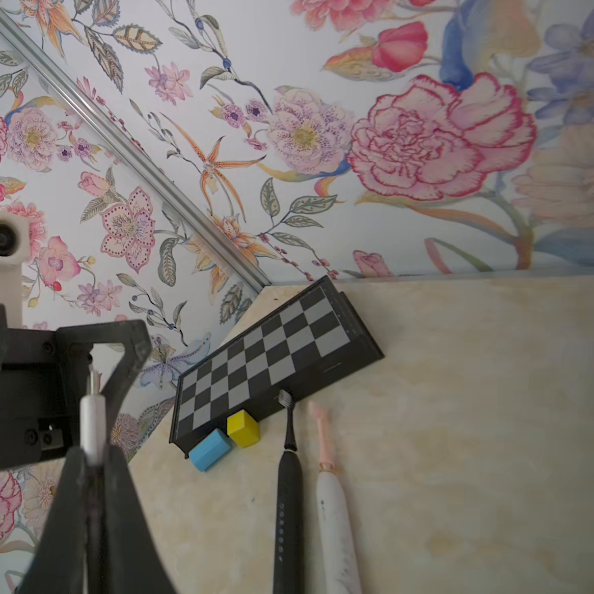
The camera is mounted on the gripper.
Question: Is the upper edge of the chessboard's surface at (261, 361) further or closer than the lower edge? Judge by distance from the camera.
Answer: further

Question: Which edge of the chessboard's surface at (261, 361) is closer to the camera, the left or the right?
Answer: the right edge

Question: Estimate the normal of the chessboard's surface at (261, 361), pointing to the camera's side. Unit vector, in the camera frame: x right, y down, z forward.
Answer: x=-0.60, y=-0.66, z=-0.45

